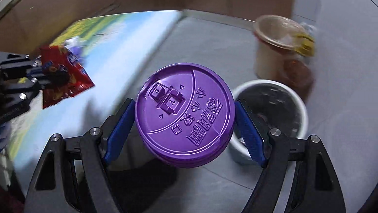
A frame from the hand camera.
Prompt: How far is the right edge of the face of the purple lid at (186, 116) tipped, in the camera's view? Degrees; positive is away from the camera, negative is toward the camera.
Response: -5

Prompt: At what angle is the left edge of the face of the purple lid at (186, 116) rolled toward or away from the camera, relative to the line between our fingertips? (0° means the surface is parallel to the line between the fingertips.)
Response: 5° away

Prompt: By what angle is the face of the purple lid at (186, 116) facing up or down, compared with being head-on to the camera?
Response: 13° up

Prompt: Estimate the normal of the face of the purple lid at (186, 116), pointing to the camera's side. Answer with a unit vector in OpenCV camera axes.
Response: x=-0.07, y=-0.28, z=-0.96

